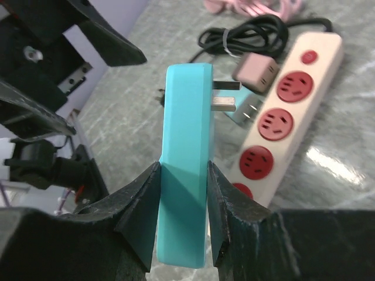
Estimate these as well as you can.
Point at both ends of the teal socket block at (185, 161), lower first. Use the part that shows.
(181, 268) and (189, 62)
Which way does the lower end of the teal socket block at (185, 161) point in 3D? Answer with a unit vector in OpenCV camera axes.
[-0.03, 1.00, -0.09]
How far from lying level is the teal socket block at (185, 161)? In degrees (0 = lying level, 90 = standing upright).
14 degrees
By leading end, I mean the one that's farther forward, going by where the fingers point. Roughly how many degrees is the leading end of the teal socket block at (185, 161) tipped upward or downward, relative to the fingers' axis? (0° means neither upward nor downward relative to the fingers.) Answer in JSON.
{"direction": "up", "degrees": 34}
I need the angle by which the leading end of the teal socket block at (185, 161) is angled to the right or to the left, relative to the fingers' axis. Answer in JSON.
{"direction": "right", "degrees": 2}
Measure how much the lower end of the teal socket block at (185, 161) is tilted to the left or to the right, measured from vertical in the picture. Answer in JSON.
{"direction": "left", "degrees": 2}
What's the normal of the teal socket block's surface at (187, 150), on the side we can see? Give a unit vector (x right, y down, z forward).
[-0.13, -0.10, -0.99]
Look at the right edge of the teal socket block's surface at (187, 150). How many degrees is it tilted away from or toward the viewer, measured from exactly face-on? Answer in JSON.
{"direction": "toward", "degrees": 8}
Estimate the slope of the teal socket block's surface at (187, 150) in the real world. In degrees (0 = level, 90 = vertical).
36 degrees
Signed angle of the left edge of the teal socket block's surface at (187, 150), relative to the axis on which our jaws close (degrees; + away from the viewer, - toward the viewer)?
6
